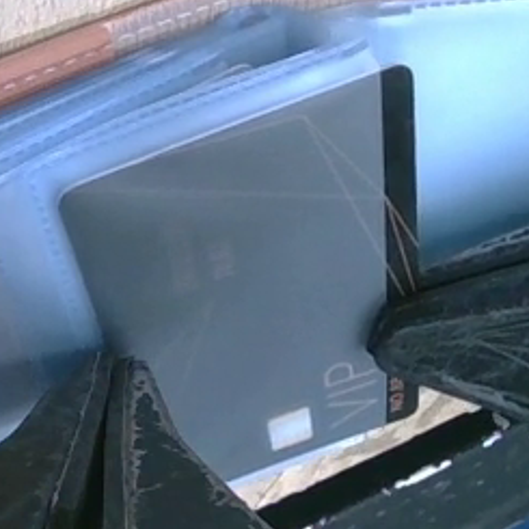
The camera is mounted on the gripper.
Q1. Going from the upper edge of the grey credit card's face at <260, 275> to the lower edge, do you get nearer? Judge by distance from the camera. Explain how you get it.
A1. Normal (right, down, forward): [0.39, 0.60, -0.70]
Result: No.

